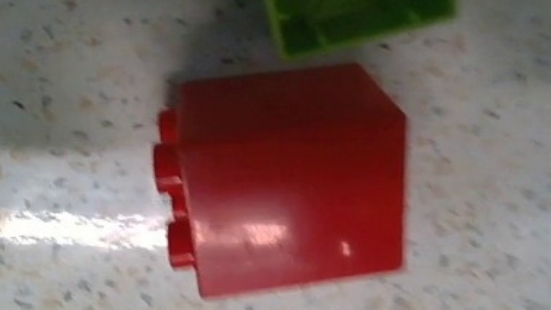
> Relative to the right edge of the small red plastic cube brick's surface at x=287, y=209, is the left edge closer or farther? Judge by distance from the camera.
Closer.
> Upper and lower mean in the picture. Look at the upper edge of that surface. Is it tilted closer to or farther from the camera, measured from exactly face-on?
Closer to the camera.
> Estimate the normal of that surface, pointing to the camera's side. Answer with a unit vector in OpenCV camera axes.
(0.12, 0.40, -0.91)
